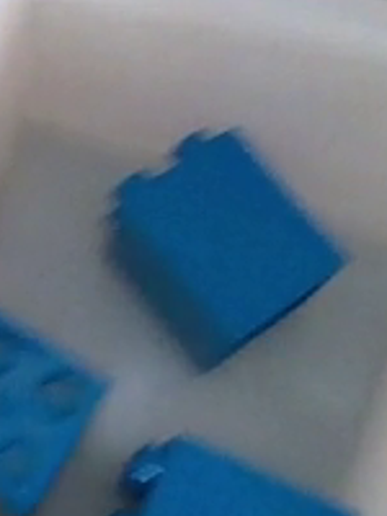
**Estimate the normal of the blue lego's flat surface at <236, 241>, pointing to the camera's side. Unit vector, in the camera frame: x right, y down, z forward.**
[0.15, -0.29, -0.95]

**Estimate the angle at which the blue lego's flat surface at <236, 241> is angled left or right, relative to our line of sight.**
right by 11°

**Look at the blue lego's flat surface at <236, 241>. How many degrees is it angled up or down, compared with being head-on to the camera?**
up by 18°

